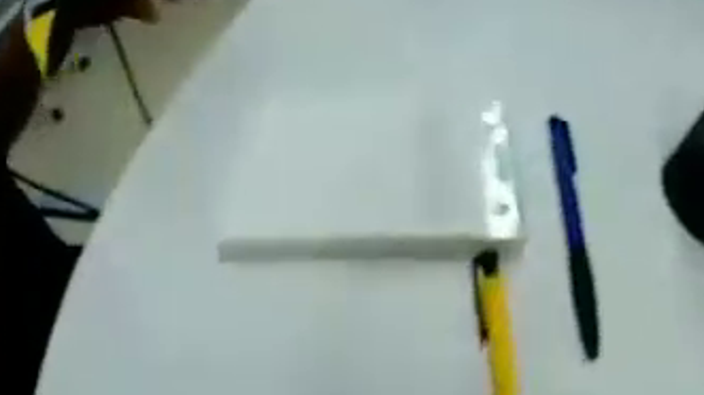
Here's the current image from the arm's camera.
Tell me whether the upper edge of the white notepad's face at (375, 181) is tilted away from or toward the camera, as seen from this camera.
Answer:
away from the camera
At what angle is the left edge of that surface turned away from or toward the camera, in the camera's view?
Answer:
away from the camera by 5°
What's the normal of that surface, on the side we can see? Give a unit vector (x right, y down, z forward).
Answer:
[-0.11, -0.61, -0.79]
